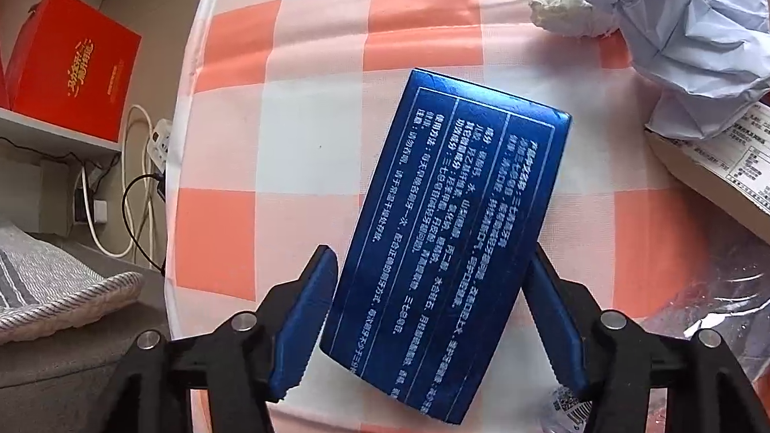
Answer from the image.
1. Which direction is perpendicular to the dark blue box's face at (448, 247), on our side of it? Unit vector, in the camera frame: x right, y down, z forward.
[-0.33, -0.02, -0.94]
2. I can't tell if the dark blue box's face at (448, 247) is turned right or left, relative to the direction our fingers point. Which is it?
Left.
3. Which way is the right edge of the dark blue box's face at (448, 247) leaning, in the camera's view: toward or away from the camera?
Toward.
